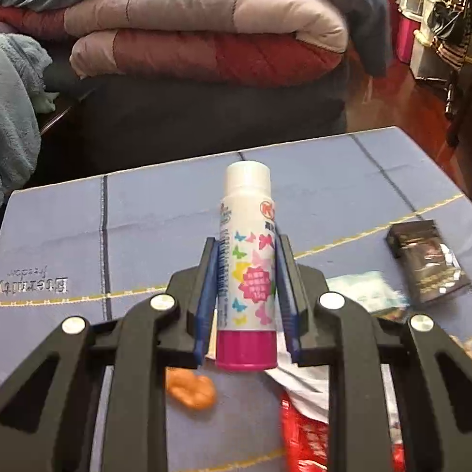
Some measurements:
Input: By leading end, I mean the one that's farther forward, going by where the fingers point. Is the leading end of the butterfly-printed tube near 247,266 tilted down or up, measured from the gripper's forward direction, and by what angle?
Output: Up by 43 degrees.
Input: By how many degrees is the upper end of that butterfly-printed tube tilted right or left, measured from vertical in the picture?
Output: Right by 1 degree.
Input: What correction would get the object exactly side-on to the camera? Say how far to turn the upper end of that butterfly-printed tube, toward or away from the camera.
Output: Turn it toward the camera by 15 degrees.
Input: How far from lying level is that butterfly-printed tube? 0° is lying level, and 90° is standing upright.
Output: 15 degrees.
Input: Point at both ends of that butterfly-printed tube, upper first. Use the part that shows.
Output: 248,160 and 245,370
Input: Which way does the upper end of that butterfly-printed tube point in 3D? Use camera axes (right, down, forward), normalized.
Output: x=0.03, y=-0.94, z=0.33
